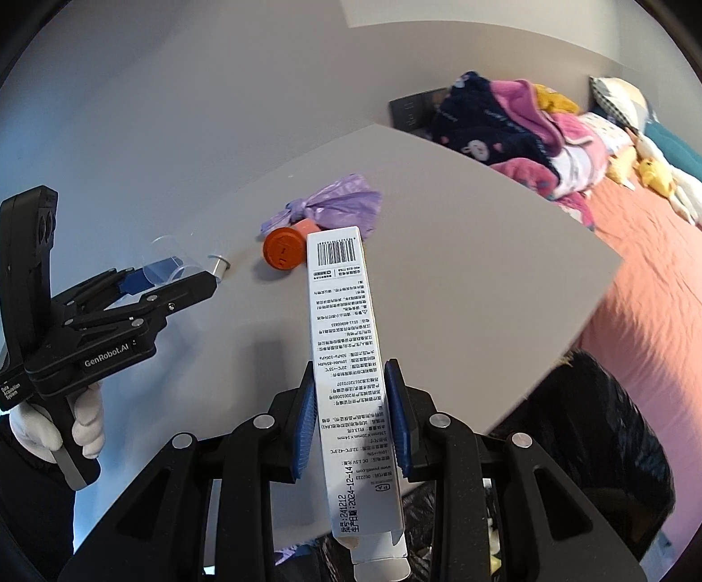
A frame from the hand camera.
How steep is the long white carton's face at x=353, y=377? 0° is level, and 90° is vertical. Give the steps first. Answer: Normal (right, down, forward): [-0.08, -0.49, -0.87]
Up: [-0.24, -0.57, -0.78]
Result: 11°.
